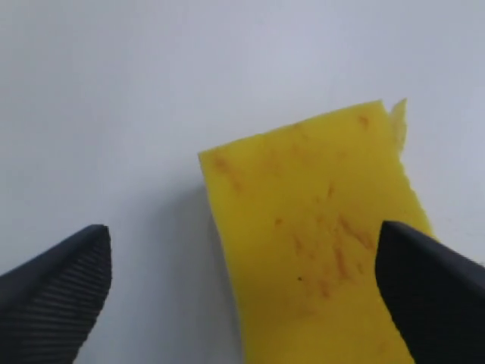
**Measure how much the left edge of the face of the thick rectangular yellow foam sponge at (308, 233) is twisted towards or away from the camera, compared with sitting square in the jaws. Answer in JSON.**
{"direction": "away", "degrees": 5}

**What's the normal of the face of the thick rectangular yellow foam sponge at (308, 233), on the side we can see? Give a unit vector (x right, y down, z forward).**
x=-0.09, y=-0.17, z=-0.98

